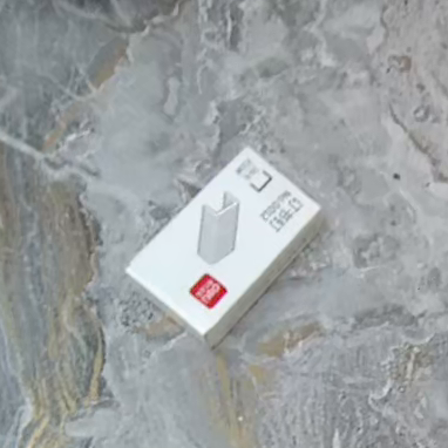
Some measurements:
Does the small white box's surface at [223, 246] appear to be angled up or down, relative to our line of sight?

up

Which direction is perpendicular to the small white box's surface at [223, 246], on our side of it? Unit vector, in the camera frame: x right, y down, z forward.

[-0.06, -0.48, -0.88]

